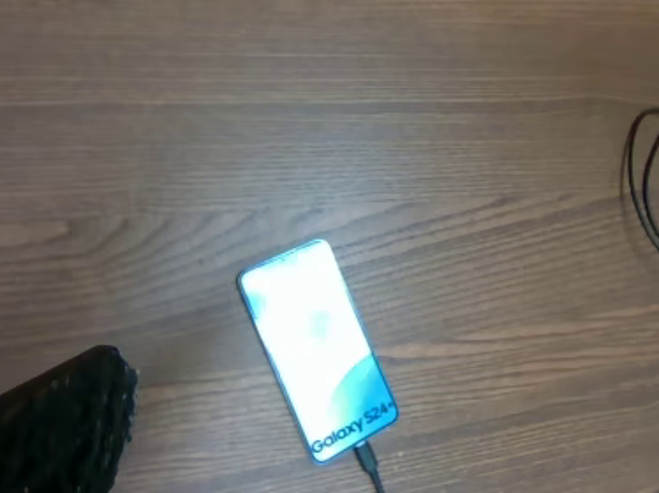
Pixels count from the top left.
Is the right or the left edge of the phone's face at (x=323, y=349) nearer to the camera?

left

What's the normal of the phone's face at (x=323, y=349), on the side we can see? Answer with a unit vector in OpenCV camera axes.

x=0.20, y=-0.09, z=-0.98

